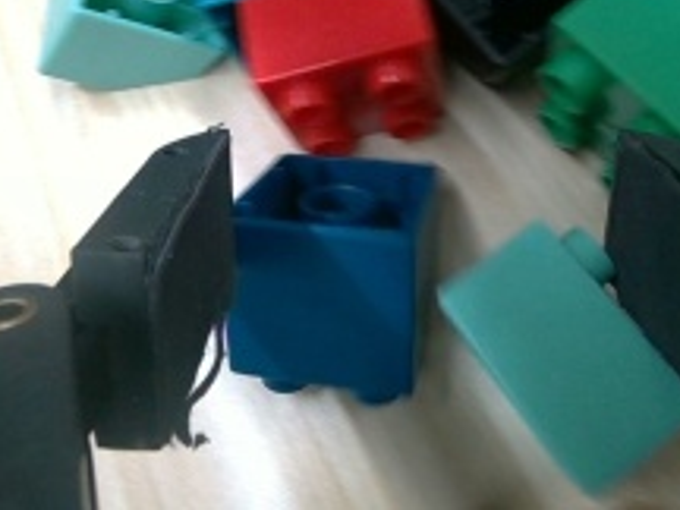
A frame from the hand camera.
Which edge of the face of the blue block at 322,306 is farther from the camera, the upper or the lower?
lower
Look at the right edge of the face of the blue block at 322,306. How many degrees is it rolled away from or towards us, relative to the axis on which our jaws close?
towards by 12°
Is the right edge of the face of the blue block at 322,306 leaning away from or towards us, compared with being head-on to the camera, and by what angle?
towards by 17°
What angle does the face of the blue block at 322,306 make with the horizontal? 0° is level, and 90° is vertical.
33°
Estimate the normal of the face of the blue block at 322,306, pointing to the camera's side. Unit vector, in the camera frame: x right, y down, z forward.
(-0.24, 0.35, -0.91)
